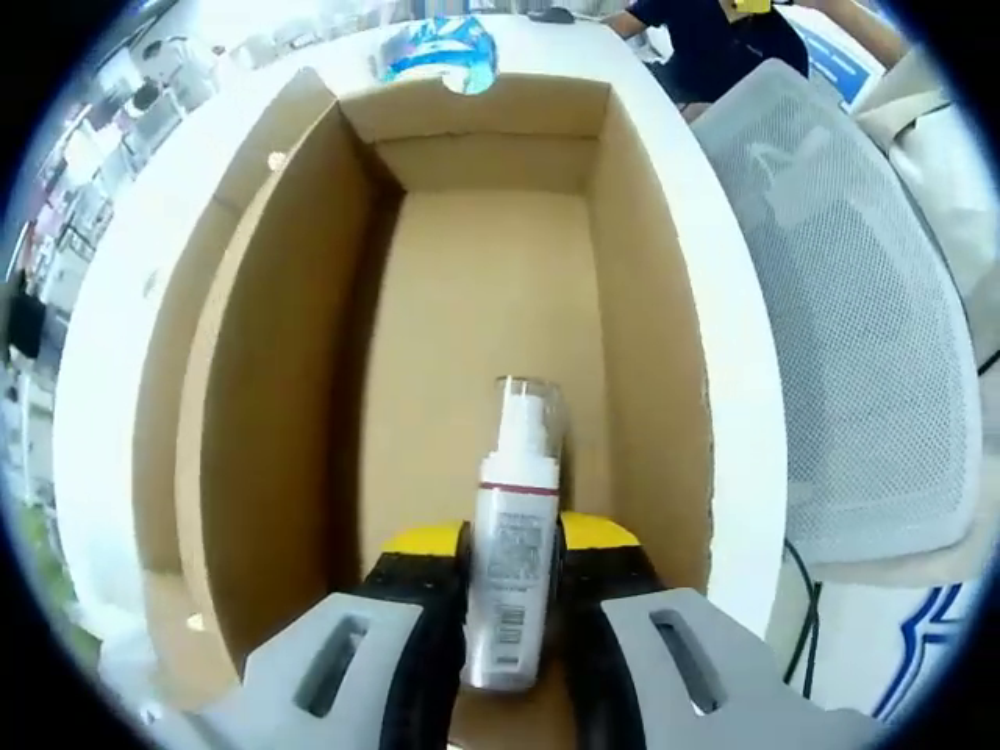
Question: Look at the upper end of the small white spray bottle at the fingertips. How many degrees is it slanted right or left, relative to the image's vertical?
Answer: 6 deg right

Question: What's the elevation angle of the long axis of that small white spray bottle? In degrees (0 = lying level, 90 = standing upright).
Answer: 12 deg

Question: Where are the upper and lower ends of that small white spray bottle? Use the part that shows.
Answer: [529, 379] and [495, 691]

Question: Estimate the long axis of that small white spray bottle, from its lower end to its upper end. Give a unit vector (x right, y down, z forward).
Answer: (0.12, -0.88, 0.45)

